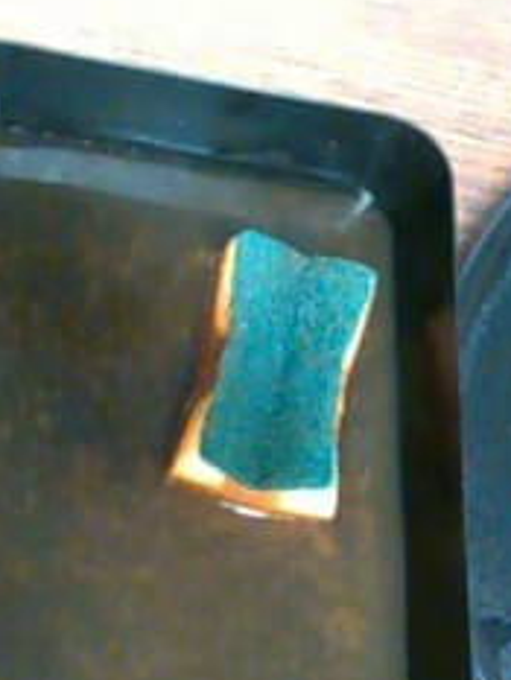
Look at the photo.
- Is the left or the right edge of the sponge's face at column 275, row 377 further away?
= right
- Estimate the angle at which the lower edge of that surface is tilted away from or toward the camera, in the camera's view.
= 21 degrees toward
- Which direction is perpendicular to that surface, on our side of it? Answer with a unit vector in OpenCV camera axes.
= [0.25, -0.39, -0.89]
